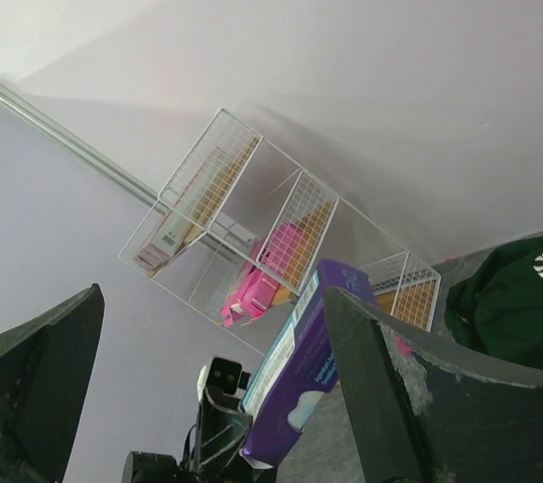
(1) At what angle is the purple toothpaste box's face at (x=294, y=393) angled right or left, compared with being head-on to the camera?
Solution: left by 5 deg
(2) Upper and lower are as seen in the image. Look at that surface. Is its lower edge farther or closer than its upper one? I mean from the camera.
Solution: farther
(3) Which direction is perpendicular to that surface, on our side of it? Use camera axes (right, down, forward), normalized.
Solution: [-0.08, 0.43, -0.90]
